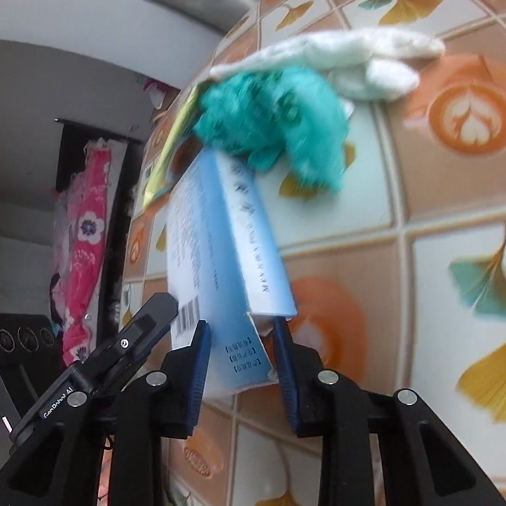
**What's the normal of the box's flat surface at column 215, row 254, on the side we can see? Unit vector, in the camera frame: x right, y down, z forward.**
(-0.70, -0.21, -0.68)

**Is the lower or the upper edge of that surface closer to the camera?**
Lower

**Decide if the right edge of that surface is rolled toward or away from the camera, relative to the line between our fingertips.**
Toward

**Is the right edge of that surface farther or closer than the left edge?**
Closer

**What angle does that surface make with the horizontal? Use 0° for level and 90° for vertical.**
4°

